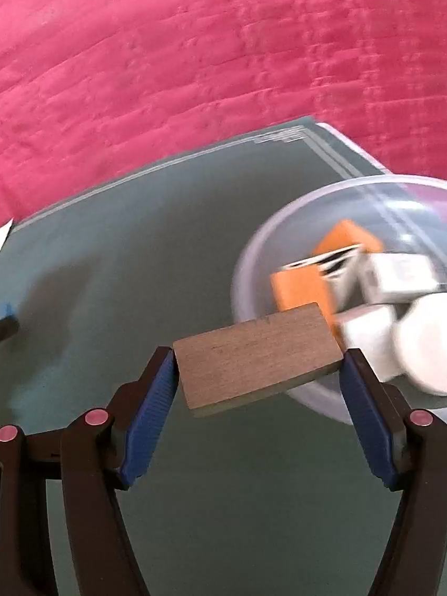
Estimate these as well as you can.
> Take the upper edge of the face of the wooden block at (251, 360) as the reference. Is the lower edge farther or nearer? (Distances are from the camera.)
nearer
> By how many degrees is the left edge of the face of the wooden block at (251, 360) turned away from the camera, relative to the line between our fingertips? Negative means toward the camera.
0
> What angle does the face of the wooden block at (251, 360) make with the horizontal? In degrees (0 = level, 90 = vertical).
17°
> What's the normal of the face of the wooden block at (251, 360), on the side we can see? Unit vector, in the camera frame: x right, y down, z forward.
(-0.08, -0.52, -0.85)
